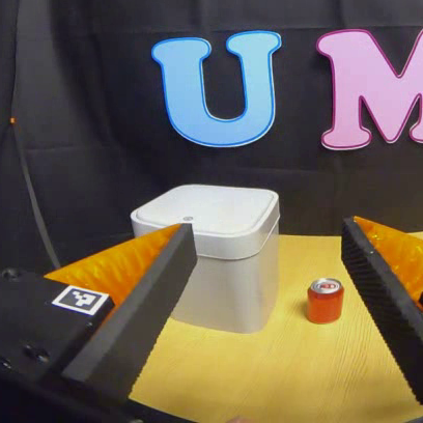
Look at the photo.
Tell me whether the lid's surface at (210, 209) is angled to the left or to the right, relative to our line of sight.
left
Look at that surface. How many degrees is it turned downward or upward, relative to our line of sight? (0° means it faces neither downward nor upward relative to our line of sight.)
65 degrees up
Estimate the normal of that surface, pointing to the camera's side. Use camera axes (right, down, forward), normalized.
(-0.07, -0.90, -0.42)
